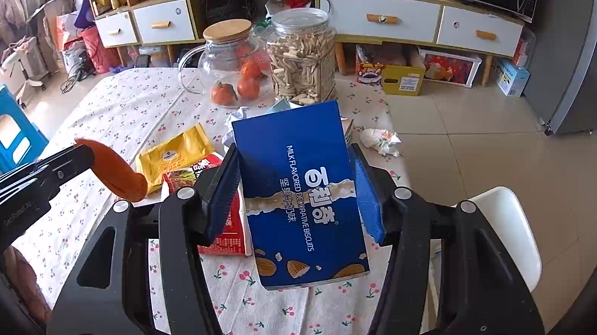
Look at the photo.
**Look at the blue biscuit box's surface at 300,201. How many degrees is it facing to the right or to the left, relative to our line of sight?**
left by 6 degrees

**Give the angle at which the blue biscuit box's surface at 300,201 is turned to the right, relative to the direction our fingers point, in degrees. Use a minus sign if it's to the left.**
-9

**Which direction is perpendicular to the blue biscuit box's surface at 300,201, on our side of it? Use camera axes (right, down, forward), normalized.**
x=-0.11, y=-0.01, z=-0.99

